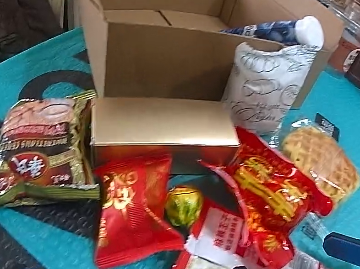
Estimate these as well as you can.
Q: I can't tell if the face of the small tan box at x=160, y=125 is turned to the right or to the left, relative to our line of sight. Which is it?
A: Right
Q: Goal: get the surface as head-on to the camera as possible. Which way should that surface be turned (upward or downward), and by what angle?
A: Turn it down by 42 degrees
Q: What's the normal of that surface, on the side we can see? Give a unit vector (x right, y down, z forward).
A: [0.23, -0.63, -0.74]
